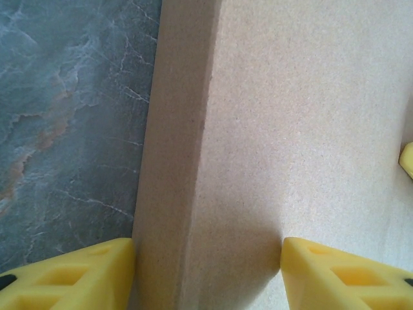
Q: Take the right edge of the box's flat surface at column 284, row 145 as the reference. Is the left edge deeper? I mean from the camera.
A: no
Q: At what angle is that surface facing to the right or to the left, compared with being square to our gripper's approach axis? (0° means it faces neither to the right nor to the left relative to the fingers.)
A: 39 degrees right
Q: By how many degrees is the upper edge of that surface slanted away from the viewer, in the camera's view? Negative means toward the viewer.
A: -6
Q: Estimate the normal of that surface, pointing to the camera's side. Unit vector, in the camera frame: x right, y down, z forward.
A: [0.60, 0.09, -0.80]
